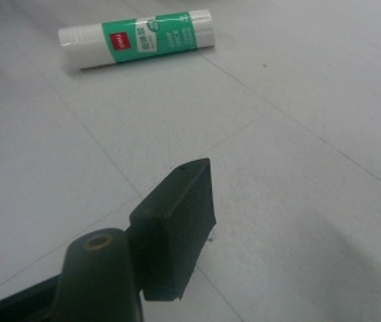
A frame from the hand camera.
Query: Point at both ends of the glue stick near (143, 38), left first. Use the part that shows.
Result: (63, 50) and (212, 27)
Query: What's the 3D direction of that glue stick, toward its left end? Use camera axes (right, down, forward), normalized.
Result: (-0.96, 0.26, 0.06)
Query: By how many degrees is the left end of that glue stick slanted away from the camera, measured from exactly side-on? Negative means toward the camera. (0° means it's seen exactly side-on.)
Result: 5
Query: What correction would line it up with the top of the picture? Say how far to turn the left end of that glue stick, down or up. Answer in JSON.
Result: {"turn": "up", "degrees": 9}
